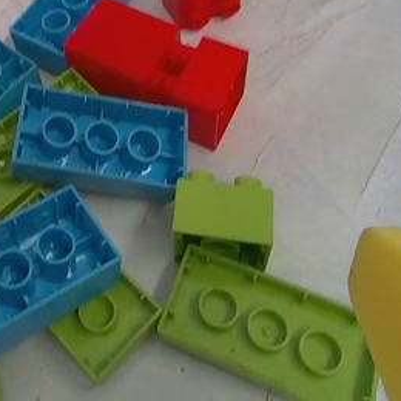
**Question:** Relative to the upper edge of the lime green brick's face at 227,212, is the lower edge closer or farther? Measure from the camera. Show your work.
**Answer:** Normal (right, down, forward): x=0.01, y=-0.35, z=-0.94
Result: closer

